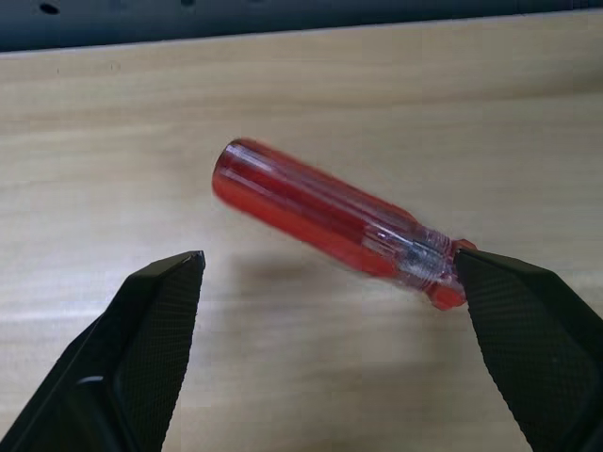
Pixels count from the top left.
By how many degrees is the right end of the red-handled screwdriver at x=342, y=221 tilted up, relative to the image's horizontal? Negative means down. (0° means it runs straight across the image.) -27
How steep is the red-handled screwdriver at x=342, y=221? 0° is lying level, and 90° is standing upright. 2 degrees
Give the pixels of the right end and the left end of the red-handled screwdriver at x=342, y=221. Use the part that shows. x=472, y=286 and x=219, y=159
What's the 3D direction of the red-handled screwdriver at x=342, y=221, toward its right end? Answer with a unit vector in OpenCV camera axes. x=0.88, y=0.45, z=-0.15
